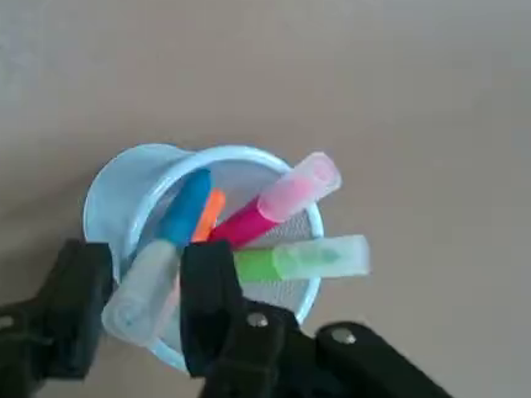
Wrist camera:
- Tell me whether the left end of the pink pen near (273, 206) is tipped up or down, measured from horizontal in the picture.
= Down
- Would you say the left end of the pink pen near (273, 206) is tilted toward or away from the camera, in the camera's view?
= Away
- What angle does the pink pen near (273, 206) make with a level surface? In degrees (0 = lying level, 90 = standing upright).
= 47°
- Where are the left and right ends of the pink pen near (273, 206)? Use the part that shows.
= (213, 246) and (334, 164)
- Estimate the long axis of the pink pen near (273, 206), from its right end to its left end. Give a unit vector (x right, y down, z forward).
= (-0.70, 0.50, 0.51)
